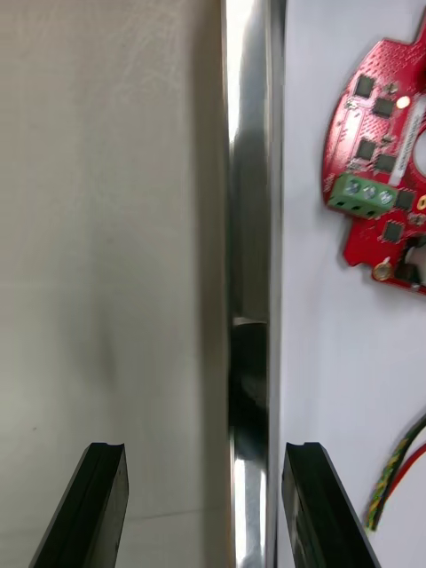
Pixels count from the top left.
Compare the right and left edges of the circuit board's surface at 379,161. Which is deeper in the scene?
Right
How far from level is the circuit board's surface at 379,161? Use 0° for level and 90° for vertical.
2 degrees
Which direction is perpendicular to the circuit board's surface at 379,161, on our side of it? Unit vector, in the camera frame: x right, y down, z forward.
[0.11, 0.19, -0.98]
